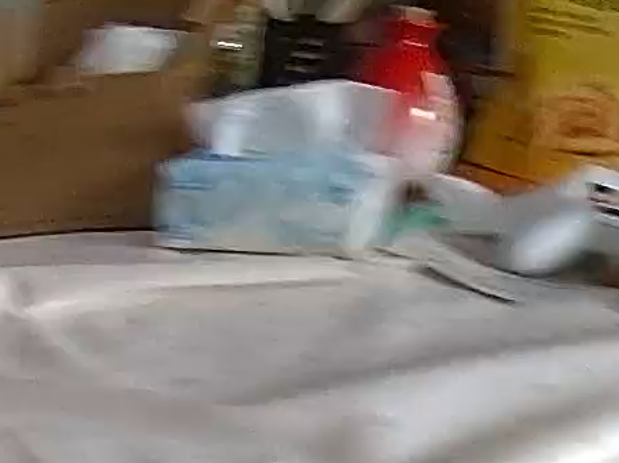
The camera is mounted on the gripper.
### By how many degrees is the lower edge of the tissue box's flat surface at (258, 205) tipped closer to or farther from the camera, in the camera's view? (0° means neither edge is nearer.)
closer by 2°

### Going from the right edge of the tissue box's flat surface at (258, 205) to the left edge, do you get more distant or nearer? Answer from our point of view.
more distant

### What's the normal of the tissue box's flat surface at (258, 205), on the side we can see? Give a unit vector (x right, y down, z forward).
[-0.27, -0.01, -0.96]

